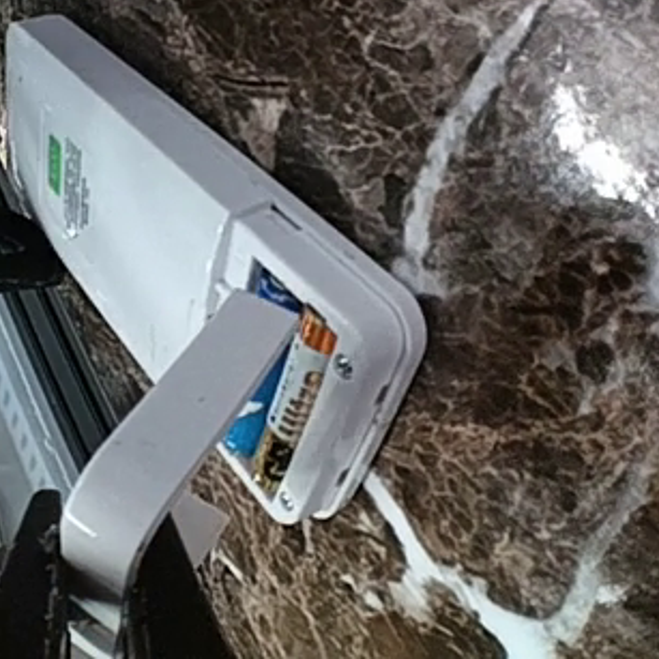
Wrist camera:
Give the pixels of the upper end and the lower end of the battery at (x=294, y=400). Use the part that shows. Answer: (x=324, y=312) and (x=262, y=488)
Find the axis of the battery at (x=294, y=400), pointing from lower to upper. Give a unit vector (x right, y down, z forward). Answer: (0.24, -0.75, -0.61)
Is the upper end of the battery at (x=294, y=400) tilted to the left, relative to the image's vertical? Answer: No.
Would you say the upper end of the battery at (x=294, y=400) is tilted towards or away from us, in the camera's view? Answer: Towards.
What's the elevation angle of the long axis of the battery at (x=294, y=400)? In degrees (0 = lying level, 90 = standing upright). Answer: 1 deg.
